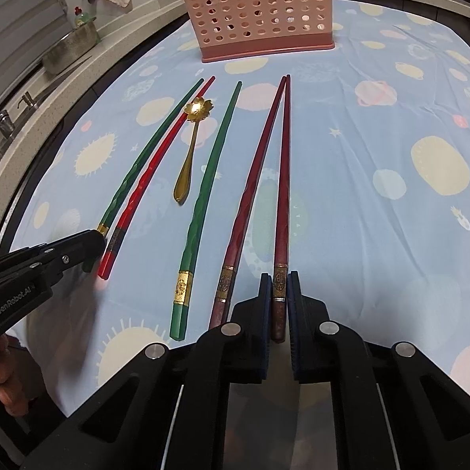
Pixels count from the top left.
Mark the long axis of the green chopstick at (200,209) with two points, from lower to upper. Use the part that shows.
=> (176,340) and (240,81)
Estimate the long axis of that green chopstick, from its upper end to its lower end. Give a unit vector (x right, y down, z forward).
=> (-0.14, 0.90, -0.42)
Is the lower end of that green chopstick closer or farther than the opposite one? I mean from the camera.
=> Closer
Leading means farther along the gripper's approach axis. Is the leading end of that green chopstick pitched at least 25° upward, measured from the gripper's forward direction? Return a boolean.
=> True
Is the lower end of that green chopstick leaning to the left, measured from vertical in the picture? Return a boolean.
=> True
